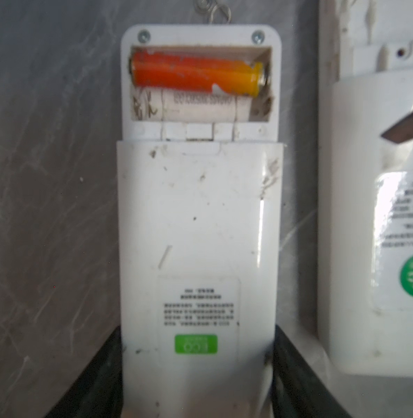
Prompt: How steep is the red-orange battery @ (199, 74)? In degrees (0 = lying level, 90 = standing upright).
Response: 6°

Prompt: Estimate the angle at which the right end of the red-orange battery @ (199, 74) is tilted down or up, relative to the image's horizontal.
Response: down by 6°

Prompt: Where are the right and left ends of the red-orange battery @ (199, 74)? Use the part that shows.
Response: (267, 82) and (129, 66)

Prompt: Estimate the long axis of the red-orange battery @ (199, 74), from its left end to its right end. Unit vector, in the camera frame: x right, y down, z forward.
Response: (0.99, 0.12, 0.00)

